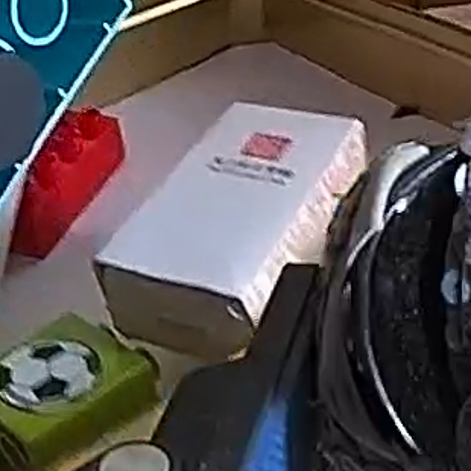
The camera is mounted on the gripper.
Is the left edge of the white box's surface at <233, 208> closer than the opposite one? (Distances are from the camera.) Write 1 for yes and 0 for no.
0
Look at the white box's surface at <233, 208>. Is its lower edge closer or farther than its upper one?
closer
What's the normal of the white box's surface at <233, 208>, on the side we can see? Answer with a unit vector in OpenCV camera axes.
(-0.13, -0.78, -0.62)
